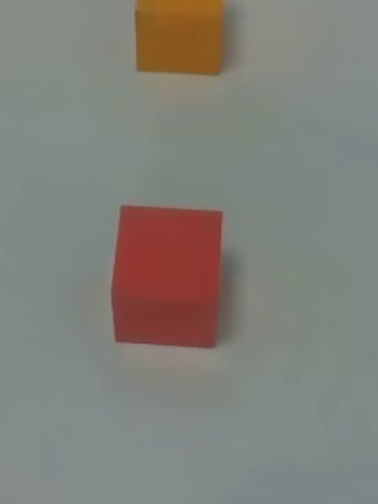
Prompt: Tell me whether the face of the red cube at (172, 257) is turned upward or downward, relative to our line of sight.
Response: Upward.

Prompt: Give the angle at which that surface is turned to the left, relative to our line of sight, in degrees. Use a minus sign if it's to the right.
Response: -1

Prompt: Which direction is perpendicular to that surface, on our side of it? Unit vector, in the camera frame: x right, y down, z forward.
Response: x=0.03, y=-0.51, z=-0.86

